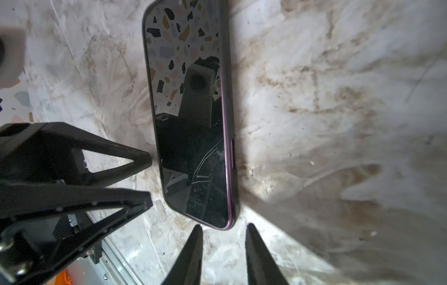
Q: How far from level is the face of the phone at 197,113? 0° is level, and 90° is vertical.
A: 1°
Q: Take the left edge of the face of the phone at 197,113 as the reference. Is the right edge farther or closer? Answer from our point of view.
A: closer
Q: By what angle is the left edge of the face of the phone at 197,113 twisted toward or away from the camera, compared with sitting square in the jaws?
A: away from the camera by 31°
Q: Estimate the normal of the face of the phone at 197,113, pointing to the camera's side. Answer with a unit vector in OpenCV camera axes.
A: x=-0.52, y=0.18, z=-0.84
